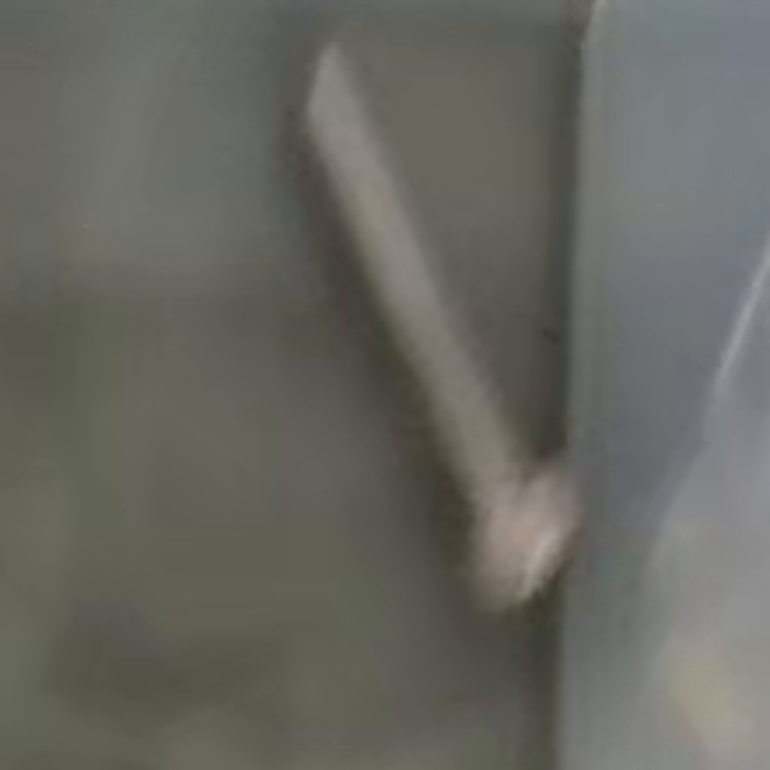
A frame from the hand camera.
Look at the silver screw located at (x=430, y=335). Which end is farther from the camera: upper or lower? Upper.
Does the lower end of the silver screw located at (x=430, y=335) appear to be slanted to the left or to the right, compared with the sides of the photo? Right.
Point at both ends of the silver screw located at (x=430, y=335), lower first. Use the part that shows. (x=548, y=593) and (x=304, y=60)
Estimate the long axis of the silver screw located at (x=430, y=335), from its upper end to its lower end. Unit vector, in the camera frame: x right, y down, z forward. x=0.48, y=0.84, z=-0.26
